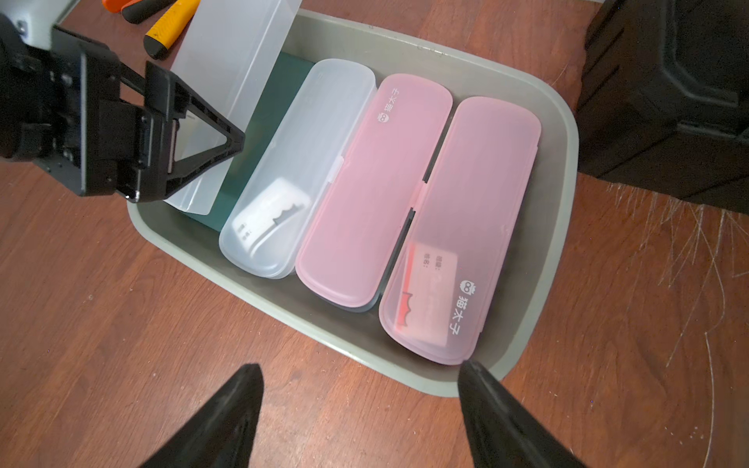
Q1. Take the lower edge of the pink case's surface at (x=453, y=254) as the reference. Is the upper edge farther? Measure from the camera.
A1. Yes.

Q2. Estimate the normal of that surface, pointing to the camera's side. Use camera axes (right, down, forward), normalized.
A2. [-0.16, -0.33, -0.93]

